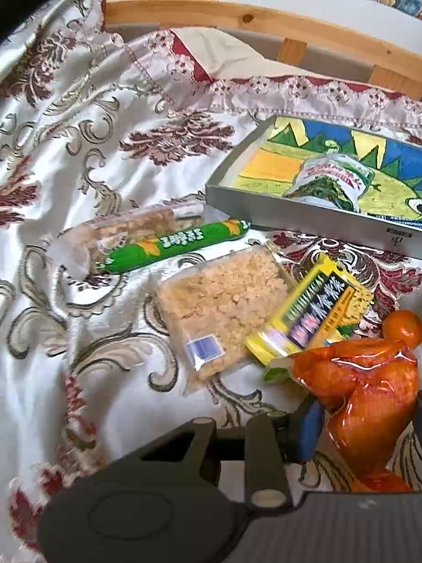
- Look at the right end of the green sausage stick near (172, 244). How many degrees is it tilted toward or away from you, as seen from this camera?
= 26 degrees away from me
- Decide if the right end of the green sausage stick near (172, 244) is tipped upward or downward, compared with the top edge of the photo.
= upward
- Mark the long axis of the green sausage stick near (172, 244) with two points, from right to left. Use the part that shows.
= (250, 225) and (96, 269)
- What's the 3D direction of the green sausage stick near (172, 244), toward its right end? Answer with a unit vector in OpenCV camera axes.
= (0.82, -0.28, 0.50)
